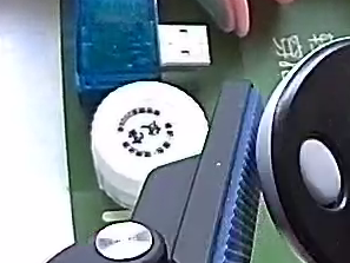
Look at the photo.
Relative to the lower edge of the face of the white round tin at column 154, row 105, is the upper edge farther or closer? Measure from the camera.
farther
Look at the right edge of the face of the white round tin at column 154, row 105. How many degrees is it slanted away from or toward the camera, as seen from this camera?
0 degrees
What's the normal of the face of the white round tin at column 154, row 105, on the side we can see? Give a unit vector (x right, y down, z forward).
[0.02, -0.43, -0.90]
